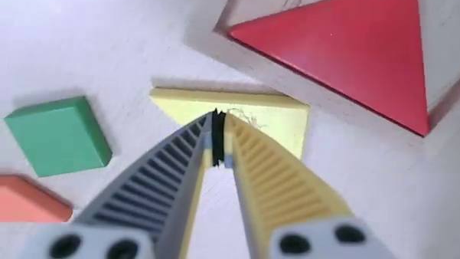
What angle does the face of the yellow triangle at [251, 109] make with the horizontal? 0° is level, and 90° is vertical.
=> 2°
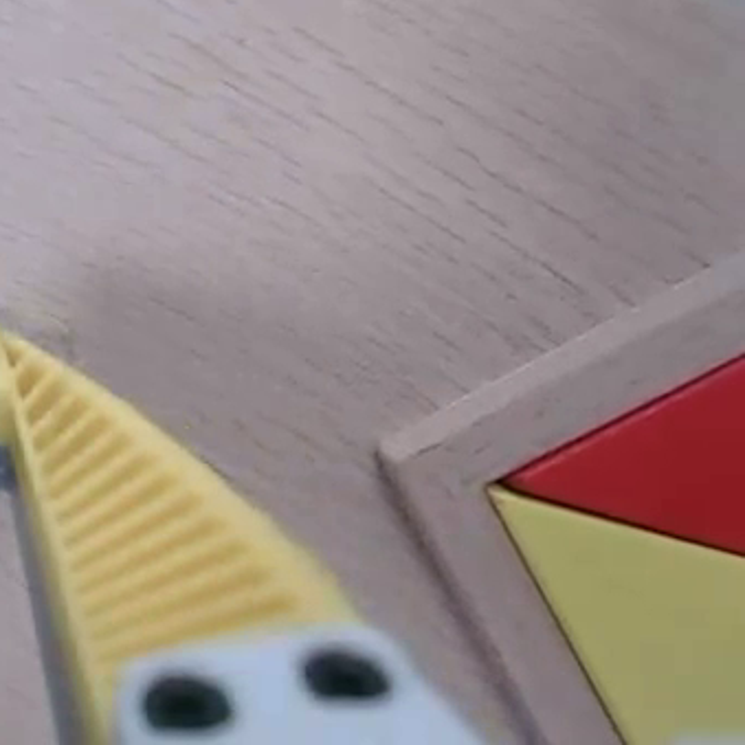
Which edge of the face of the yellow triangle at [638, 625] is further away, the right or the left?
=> right
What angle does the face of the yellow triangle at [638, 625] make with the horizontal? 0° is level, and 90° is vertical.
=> 1°
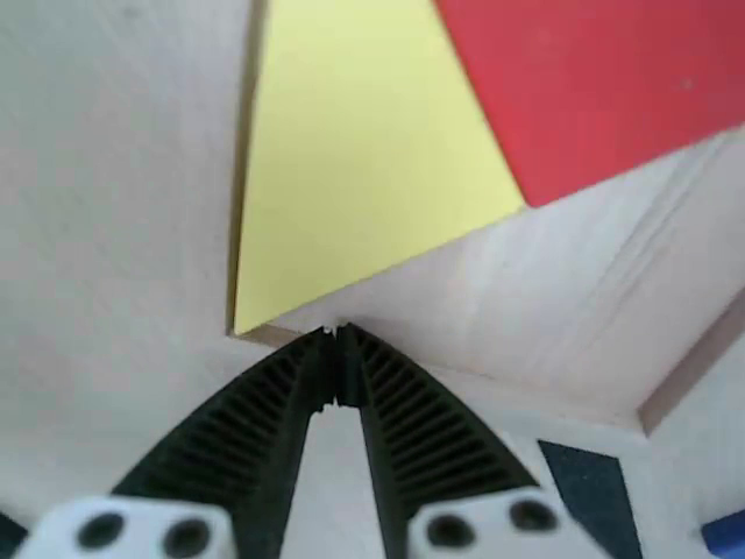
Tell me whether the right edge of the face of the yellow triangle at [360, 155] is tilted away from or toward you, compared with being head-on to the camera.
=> toward
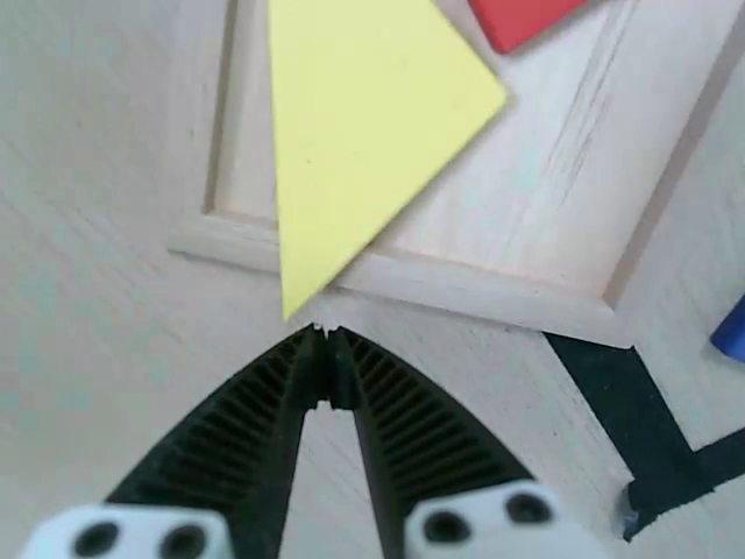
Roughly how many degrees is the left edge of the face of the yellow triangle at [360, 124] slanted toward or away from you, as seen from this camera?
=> away by 1°
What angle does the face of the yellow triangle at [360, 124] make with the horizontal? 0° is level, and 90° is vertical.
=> 2°
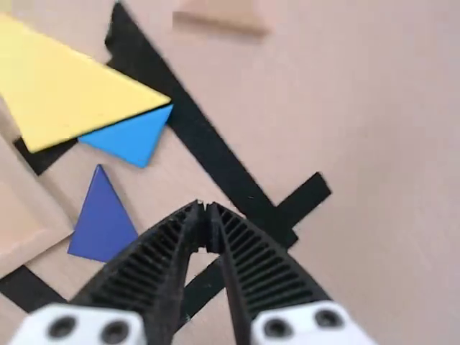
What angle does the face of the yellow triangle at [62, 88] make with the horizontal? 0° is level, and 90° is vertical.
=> 1°
